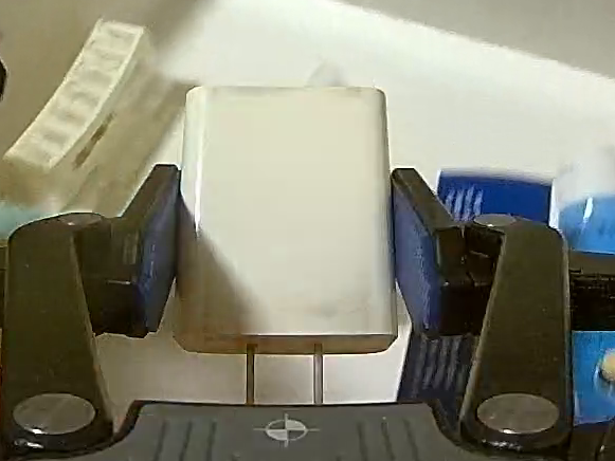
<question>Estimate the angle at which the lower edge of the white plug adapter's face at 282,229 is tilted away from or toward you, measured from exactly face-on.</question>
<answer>toward by 20°</answer>
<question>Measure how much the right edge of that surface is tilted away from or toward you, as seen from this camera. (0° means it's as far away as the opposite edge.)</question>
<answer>toward by 2°</answer>
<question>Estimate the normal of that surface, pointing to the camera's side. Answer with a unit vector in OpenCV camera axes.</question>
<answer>(-0.01, -0.35, -0.94)</answer>
